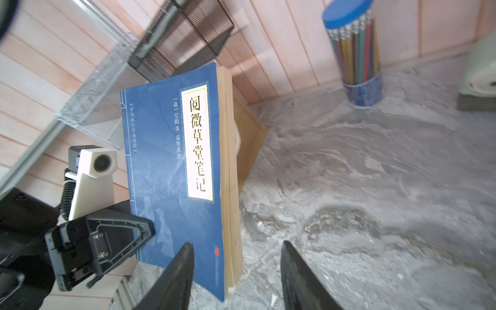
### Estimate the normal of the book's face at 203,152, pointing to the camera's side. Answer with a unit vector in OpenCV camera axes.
x=-0.40, y=0.03, z=-0.92

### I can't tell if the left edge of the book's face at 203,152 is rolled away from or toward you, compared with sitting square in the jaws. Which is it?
Away.

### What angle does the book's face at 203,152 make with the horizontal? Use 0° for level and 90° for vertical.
37°.

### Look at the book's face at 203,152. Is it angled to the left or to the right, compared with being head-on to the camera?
Left.

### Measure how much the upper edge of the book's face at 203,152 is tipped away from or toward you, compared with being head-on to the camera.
1° toward.

